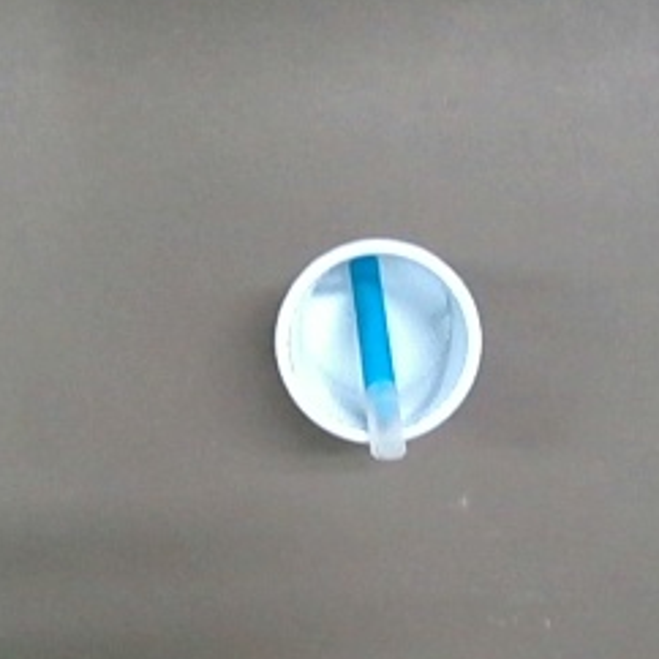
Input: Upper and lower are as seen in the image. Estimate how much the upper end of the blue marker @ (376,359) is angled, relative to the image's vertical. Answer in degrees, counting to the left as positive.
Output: 7
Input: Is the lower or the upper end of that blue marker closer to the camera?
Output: The lower end.
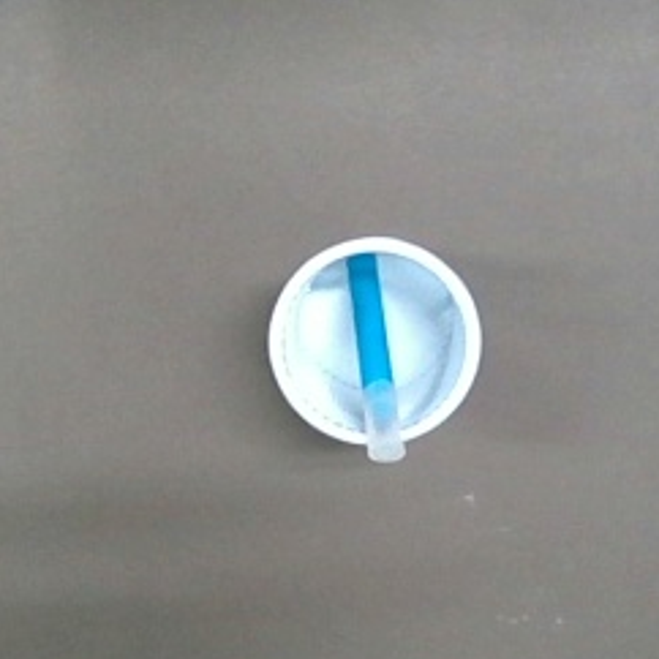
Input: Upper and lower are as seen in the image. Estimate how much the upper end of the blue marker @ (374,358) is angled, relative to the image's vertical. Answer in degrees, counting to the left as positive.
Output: 7
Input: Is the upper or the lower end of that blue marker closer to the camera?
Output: The lower end.
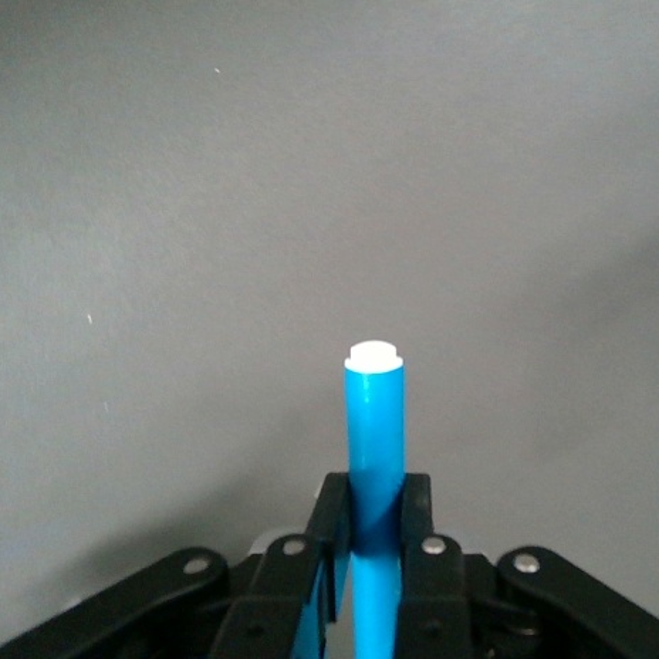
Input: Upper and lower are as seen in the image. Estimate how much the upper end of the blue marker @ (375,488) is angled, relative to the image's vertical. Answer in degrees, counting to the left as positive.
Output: 1
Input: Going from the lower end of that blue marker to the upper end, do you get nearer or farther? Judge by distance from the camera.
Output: Nearer.
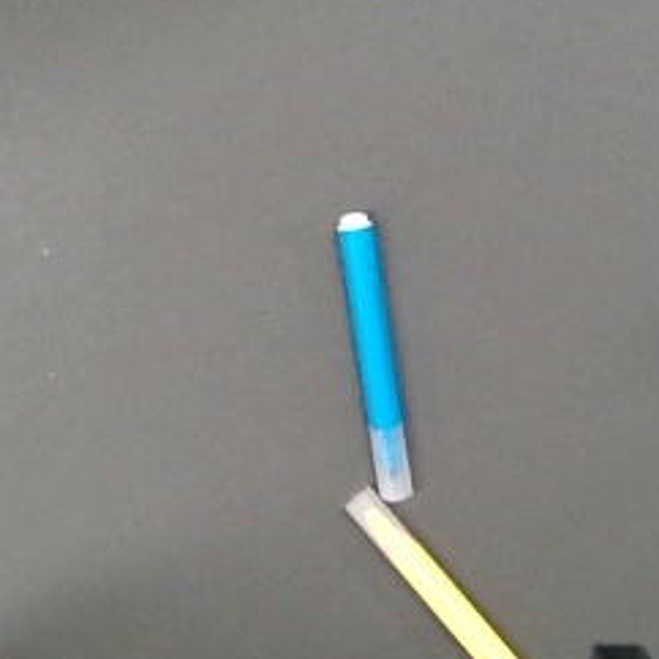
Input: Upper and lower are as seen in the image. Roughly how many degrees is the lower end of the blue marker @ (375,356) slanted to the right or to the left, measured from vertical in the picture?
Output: 8° to the right.
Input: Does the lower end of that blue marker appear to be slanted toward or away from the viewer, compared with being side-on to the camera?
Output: Away from the viewer.
